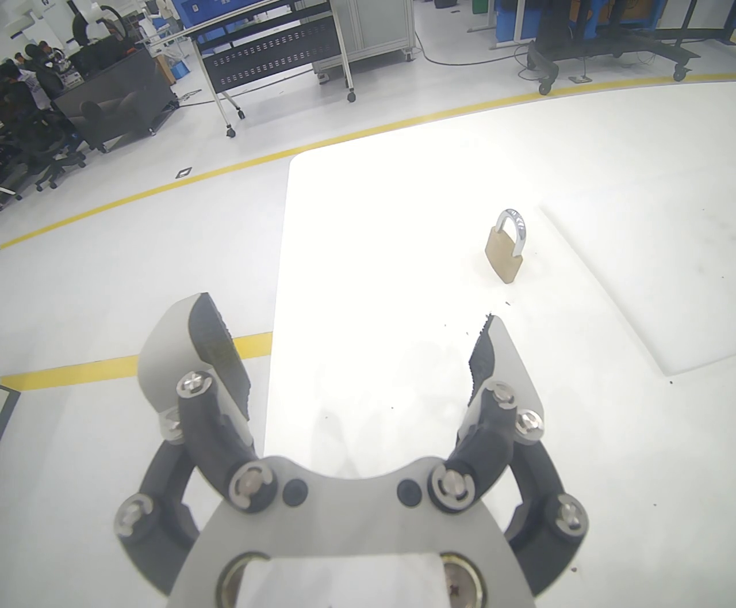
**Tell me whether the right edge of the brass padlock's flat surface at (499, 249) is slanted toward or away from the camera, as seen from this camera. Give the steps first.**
Normal (right, down, forward): [-0.97, 0.23, -0.10]
Result: toward

